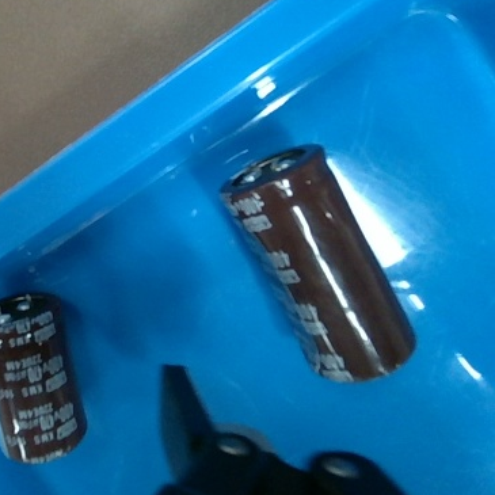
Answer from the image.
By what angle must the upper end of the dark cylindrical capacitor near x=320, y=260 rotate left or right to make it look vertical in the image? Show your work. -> Ends: upper x=270, y=155; lower x=376, y=377
Result: turn it 26° right
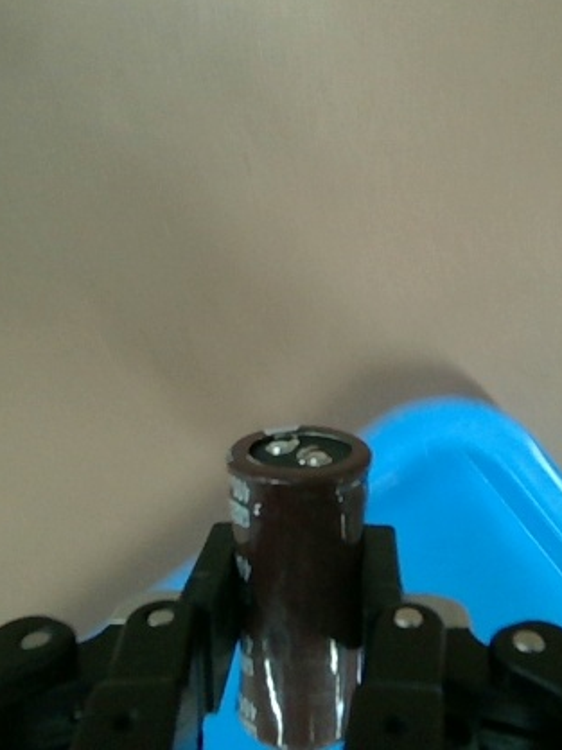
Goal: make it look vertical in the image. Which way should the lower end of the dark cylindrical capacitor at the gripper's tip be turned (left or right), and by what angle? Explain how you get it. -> Ends: lower x=300, y=748; upper x=300, y=427
Result: 0°
